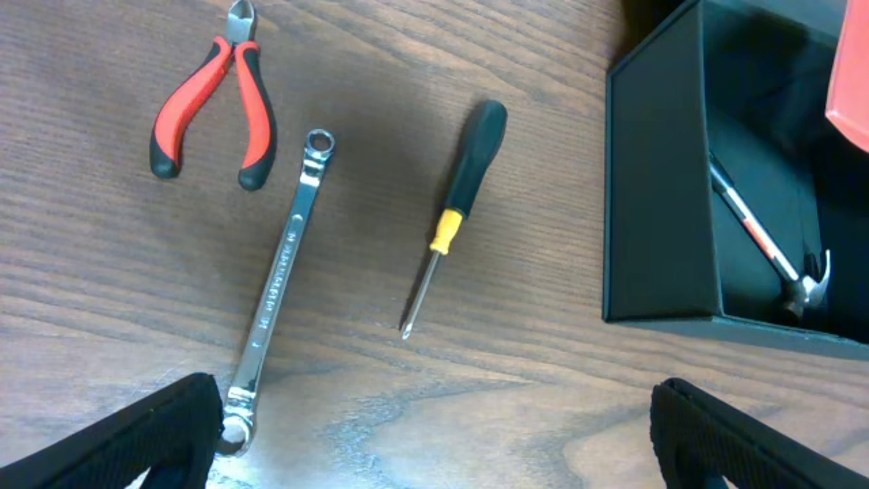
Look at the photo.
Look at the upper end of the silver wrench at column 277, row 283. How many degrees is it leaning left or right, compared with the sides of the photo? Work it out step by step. Ends: upper column 327, row 131; lower column 222, row 455
Result: right by 18°
